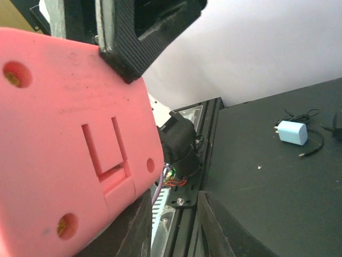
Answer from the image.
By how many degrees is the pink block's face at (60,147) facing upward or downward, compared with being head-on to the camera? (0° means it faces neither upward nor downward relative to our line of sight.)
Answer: upward by 4°
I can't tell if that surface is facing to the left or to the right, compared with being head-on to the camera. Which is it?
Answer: to the right
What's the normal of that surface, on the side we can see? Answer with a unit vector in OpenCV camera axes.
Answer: [0.87, -0.12, -0.47]
